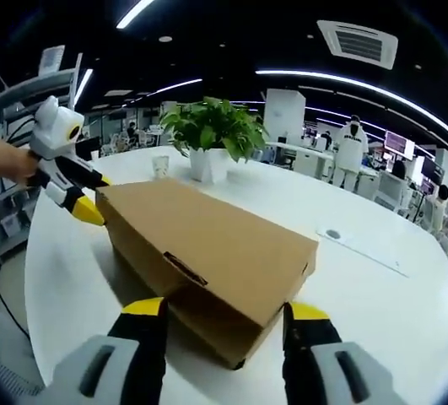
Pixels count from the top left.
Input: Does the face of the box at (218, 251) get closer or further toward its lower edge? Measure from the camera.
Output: closer
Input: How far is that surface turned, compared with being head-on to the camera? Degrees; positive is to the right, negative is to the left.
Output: 10
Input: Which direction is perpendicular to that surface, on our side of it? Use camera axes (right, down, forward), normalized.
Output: x=0.13, y=-0.90, z=-0.41
